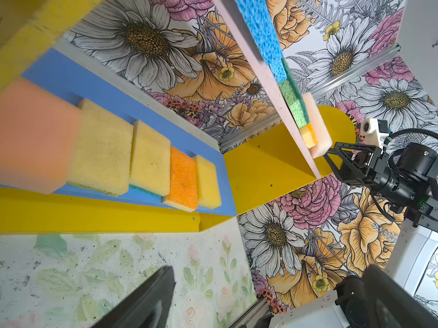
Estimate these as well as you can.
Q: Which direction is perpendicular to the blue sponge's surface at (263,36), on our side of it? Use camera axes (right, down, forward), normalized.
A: [0.29, 0.85, -0.43]
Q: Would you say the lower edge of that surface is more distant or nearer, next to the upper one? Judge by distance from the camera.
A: more distant
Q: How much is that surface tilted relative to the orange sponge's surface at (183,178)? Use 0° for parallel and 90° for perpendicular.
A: 85 degrees
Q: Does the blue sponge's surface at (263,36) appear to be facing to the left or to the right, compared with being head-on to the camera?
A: right
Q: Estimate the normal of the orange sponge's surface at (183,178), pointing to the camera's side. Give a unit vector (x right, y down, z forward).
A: [0.80, -0.40, -0.45]
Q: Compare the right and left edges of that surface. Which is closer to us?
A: left
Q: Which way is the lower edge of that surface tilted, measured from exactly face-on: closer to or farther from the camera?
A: closer
